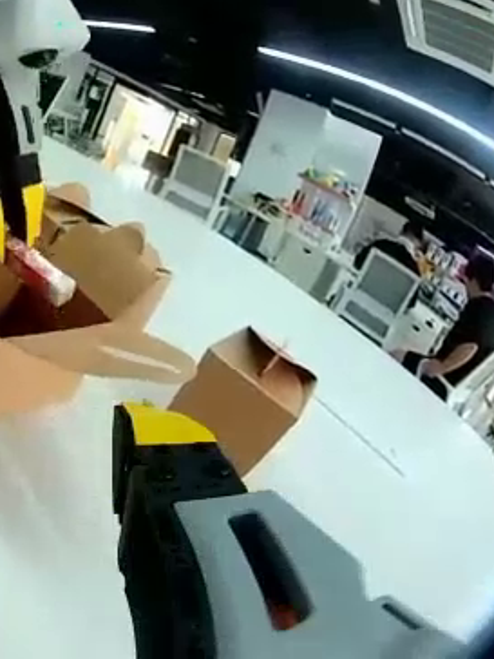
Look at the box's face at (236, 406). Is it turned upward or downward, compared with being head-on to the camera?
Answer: down
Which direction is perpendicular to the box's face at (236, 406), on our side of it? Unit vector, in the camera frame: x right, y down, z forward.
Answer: [-0.31, 0.17, -0.94]
